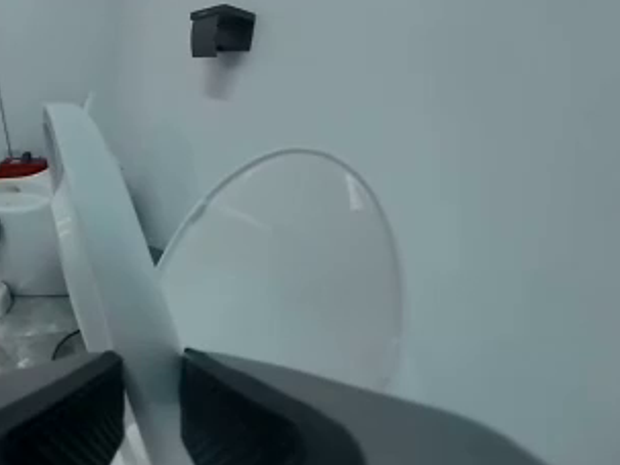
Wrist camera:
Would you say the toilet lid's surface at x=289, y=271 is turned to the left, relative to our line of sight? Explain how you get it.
Normal (right, down, forward): (-0.55, -0.08, -0.83)
Result: Yes.

